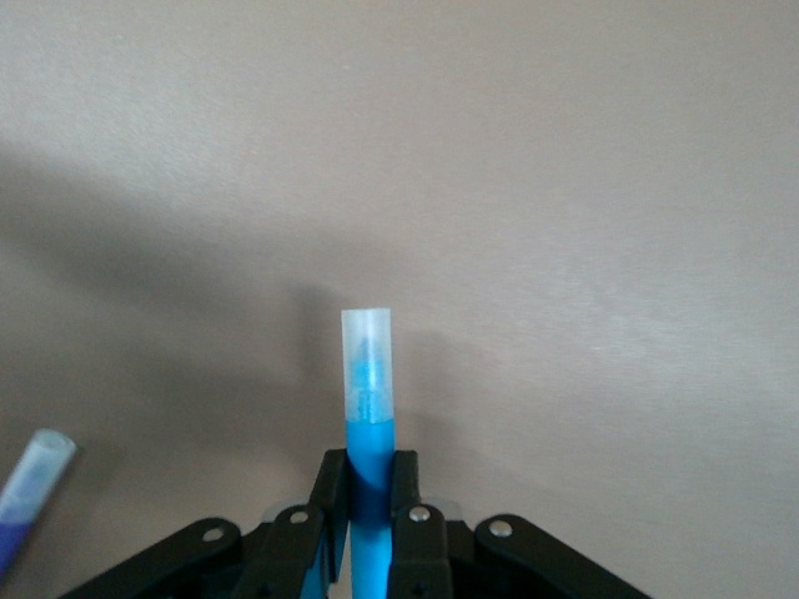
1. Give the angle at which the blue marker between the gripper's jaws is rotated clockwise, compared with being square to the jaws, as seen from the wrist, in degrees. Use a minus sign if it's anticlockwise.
-1
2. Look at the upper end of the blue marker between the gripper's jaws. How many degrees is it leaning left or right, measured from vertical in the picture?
Left by 2 deg.
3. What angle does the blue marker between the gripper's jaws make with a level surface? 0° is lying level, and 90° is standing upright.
2 deg.
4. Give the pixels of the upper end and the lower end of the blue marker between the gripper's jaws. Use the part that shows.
(366,309) and (374,598)
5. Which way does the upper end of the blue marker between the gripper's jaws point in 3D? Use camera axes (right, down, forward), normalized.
[-0.03, -1.00, 0.02]
